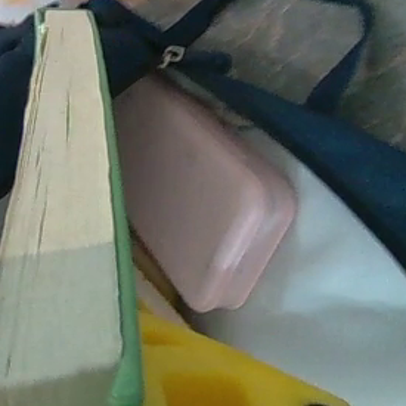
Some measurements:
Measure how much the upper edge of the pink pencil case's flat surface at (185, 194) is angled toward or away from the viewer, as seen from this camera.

11 degrees away.

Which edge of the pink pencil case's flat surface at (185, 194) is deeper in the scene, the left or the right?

Left.

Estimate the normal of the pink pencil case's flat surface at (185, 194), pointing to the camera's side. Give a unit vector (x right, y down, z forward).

[-0.69, -0.12, -0.72]

